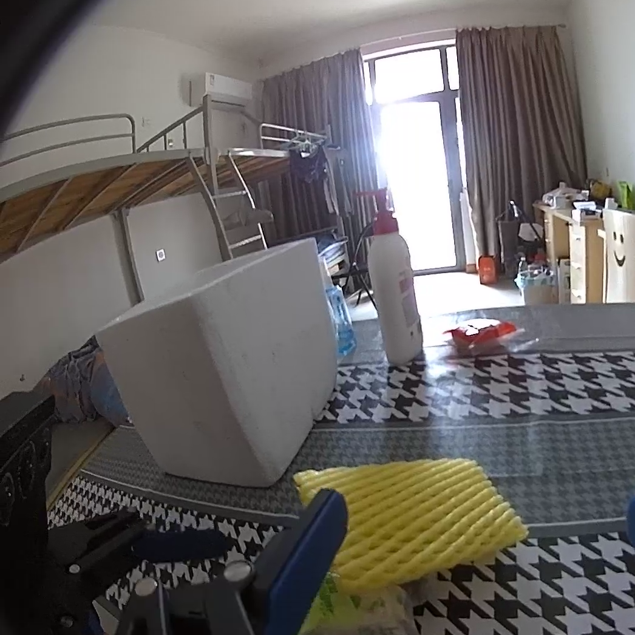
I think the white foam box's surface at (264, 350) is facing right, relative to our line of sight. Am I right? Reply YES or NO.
YES
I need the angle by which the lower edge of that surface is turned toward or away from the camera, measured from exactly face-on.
toward by 5°
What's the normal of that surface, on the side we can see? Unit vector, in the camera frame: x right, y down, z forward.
(0.86, -0.08, -0.50)
